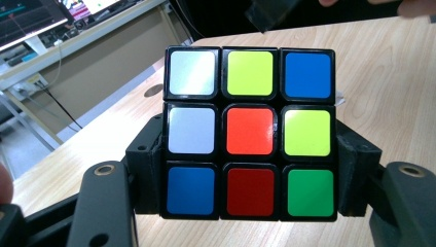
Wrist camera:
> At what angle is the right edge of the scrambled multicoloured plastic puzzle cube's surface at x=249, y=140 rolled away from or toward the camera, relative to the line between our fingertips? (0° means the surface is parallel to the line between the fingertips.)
Toward by 2 degrees
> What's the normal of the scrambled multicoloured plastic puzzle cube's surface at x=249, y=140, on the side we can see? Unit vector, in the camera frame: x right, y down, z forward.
(-0.04, -0.08, -1.00)
